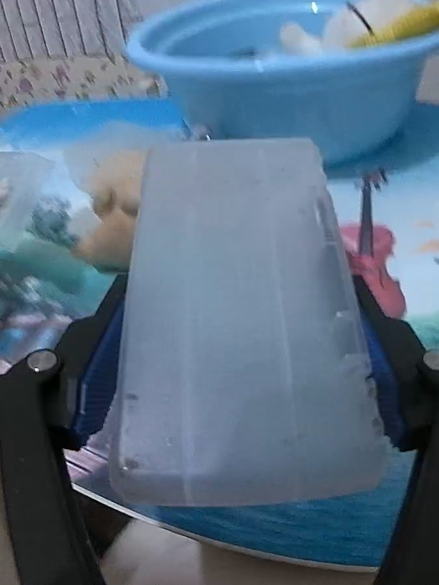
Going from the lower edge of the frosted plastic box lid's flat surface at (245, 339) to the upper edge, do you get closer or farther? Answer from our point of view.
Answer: farther
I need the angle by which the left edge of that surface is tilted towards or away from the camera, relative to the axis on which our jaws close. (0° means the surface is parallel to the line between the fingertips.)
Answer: 0 deg
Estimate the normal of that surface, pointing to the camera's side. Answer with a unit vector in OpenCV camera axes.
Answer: [-0.04, -0.49, -0.87]
